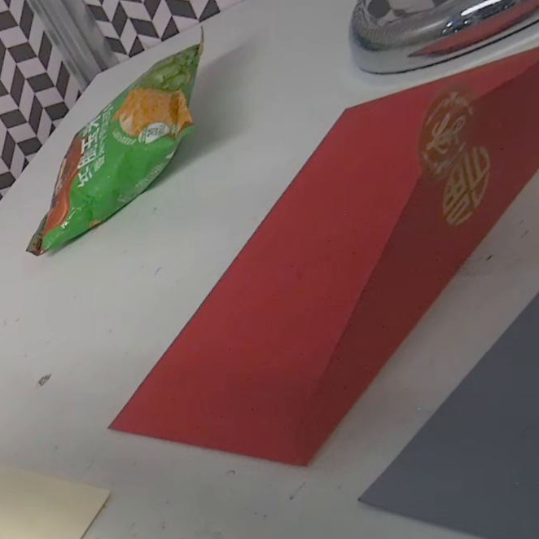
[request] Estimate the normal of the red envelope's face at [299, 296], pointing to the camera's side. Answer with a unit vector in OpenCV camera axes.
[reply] [-0.41, -0.72, -0.56]
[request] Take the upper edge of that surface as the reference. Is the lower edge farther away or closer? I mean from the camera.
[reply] closer
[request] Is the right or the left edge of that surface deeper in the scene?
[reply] the left edge
